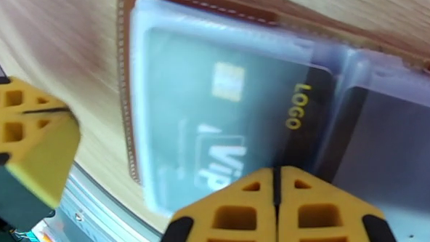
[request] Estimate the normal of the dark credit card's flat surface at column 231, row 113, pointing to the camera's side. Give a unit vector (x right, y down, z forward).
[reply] [-0.42, 0.52, -0.74]
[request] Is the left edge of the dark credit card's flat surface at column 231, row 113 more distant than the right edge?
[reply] Yes.
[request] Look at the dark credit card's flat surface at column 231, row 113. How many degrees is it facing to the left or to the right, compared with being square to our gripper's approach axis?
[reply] To the left by 15 deg.
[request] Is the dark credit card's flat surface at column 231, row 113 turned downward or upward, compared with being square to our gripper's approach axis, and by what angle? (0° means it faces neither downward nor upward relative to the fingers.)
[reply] Upward by 11 deg.
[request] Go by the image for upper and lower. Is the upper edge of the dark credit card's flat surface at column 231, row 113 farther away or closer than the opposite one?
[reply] Closer.
